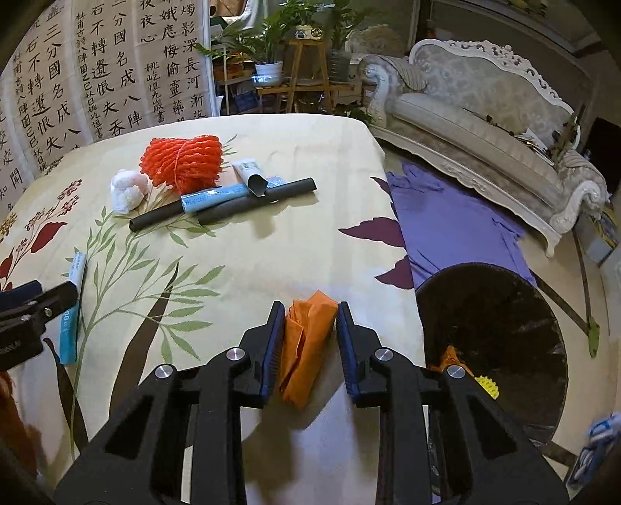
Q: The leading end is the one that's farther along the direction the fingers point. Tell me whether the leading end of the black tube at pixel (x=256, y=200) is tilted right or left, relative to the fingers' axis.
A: right
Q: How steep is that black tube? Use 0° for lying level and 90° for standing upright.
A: 2°
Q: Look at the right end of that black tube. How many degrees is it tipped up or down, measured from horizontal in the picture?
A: up by 18°
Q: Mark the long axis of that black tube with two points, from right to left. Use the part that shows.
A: (x=315, y=183) and (x=198, y=220)
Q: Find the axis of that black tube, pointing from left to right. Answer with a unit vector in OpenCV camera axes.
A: x=0.91, y=-0.33, z=0.24
